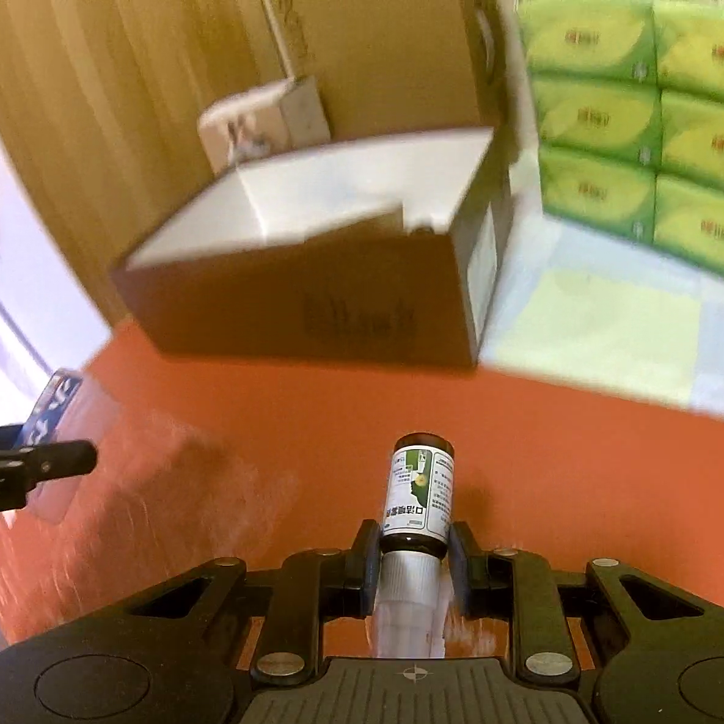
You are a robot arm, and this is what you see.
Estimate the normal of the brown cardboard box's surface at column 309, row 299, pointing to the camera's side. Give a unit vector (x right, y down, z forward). x=-0.34, y=0.71, z=-0.61
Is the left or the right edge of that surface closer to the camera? the right edge
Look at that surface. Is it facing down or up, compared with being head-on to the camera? down
